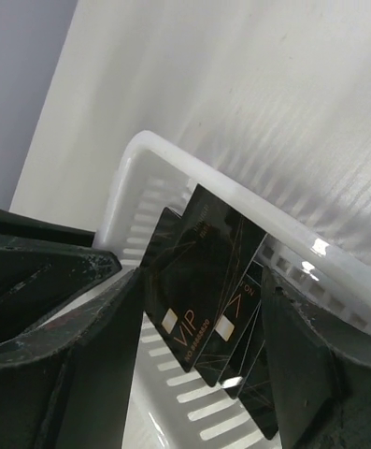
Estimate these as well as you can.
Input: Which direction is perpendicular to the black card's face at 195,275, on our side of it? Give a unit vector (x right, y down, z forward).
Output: x=-0.78, y=-0.12, z=-0.62
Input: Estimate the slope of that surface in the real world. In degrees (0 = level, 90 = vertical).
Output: 2 degrees
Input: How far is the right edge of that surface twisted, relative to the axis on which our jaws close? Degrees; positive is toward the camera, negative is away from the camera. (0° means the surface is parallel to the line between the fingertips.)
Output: 48
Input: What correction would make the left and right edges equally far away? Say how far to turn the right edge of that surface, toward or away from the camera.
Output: Turn it away from the camera by 50 degrees
